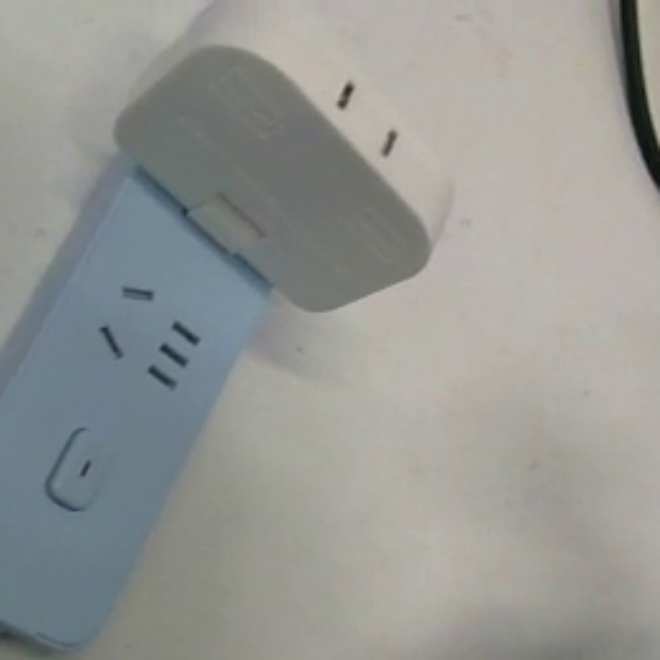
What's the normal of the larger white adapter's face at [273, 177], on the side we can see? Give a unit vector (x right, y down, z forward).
[-0.34, 0.77, -0.54]
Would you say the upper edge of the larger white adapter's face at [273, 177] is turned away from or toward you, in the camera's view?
Toward
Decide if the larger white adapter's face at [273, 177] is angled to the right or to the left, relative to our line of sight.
Left
